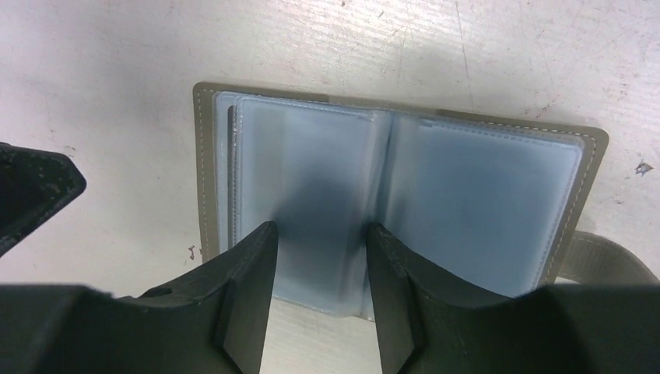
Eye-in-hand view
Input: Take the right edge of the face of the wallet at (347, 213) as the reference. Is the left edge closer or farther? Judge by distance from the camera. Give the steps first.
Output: Normal (right, down, forward): [-0.30, 0.31, -0.90]
Result: farther
